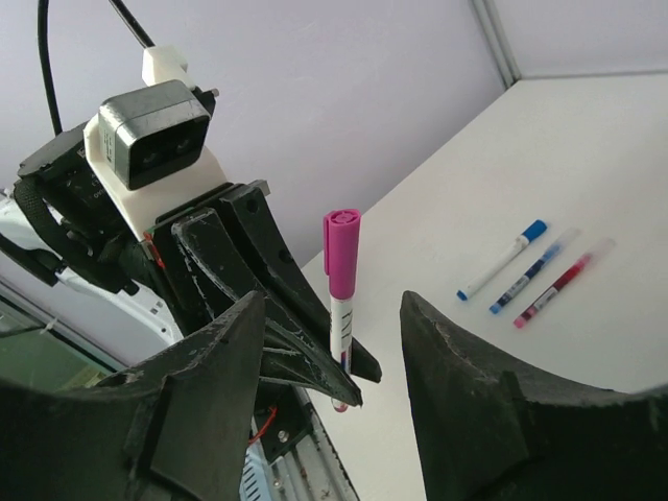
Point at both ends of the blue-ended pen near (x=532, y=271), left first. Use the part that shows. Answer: (x=492, y=311) and (x=576, y=228)
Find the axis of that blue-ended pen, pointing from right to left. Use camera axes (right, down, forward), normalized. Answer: (-0.75, 0.64, -0.15)
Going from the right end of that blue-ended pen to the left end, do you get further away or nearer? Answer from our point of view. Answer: Nearer.
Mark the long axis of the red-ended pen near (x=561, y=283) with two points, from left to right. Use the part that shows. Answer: (x=516, y=326) and (x=609, y=238)
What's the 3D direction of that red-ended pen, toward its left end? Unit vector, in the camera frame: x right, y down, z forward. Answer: (-0.76, 0.63, -0.12)
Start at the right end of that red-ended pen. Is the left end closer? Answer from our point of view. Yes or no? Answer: Yes.
